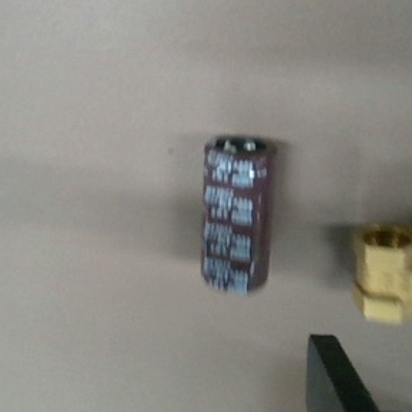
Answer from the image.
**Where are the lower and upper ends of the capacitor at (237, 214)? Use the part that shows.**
(233, 293) and (240, 137)

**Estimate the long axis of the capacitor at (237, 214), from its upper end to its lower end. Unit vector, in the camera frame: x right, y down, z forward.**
(-0.02, 0.92, 0.40)

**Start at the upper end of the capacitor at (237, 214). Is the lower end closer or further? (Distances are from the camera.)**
Further.

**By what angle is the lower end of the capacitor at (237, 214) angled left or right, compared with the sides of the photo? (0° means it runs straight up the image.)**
Left by 2°.

